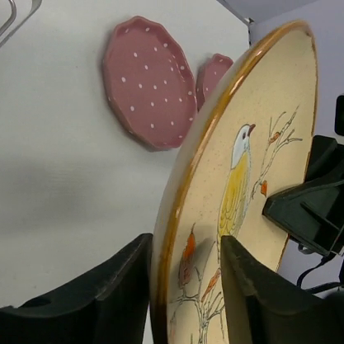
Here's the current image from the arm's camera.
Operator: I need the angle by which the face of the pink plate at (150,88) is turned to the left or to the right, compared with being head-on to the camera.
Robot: 48° right.
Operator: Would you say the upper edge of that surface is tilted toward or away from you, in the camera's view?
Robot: Away.
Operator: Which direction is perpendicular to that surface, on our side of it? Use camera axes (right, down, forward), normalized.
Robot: (0.76, -0.10, -0.64)
